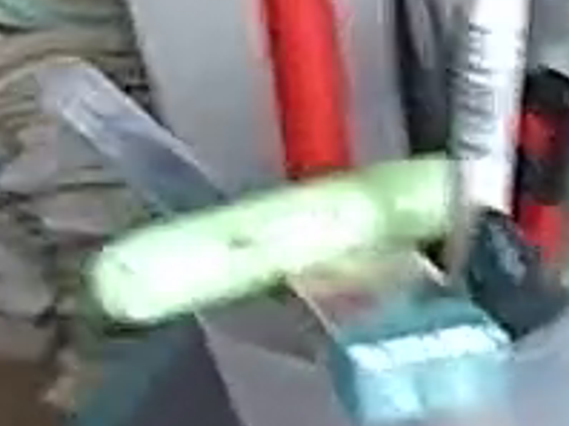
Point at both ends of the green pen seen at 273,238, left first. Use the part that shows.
89,292 and 459,187
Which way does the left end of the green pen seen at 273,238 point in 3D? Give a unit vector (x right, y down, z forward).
(-0.96, 0.25, -0.15)
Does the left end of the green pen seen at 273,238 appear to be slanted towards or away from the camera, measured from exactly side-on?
Towards the camera.
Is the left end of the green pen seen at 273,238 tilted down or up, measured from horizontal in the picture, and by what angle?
16° down.
